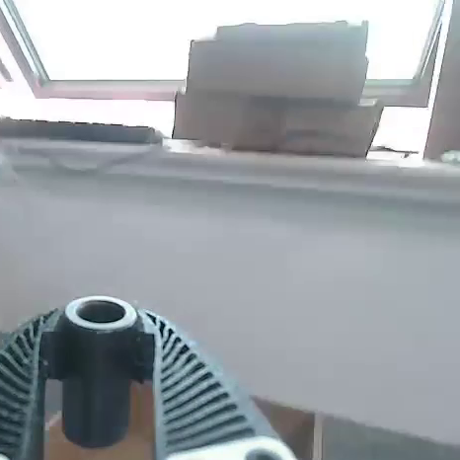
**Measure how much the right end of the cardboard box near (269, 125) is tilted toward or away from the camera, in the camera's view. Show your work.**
Ends: right (376, 135); left (174, 117)
Axis, left to right (right, down, forward): x=0.99, y=0.12, z=0.09
Result: away by 8 degrees

